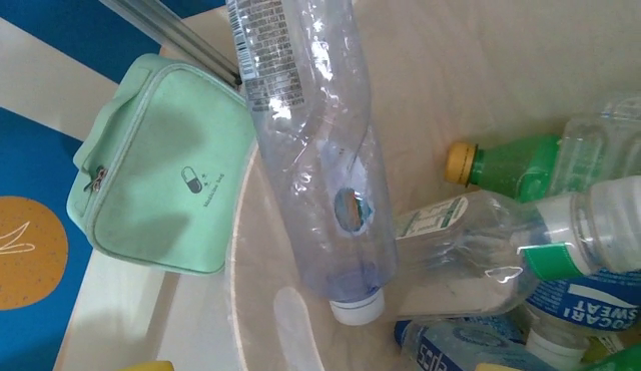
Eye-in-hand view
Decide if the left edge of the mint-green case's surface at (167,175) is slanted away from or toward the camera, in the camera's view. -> Toward
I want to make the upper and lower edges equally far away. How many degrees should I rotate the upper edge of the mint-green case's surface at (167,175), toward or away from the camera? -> Turn it 18° away from the camera
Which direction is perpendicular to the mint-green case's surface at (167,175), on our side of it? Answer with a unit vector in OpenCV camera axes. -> [0.71, 0.30, -0.63]
